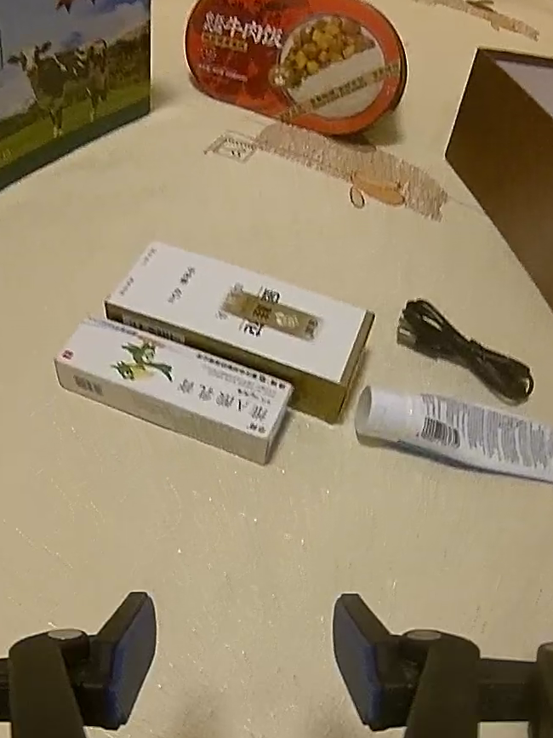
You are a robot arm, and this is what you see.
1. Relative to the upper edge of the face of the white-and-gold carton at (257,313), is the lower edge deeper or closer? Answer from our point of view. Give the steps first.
Normal (right, down, forward): (0.11, -0.59, -0.80)
Result: Closer
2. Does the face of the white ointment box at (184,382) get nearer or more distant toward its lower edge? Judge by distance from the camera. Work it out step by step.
Normal (right, down, forward): (0.10, -0.57, -0.81)
Result: Nearer
